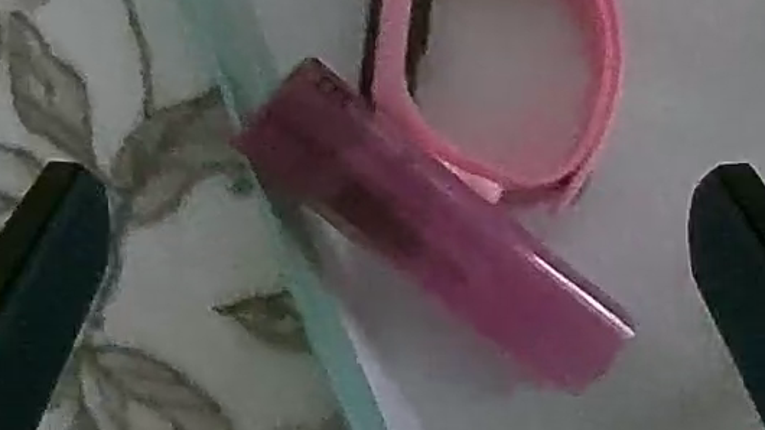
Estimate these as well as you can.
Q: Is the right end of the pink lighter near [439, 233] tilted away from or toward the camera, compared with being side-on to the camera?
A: Away from the camera
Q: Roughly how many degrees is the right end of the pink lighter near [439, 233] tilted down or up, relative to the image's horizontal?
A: Down by 39°
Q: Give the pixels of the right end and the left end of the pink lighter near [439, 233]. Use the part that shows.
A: [611, 365] and [271, 93]
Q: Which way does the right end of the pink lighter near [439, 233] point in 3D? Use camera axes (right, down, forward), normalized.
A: x=0.75, y=0.61, z=0.25
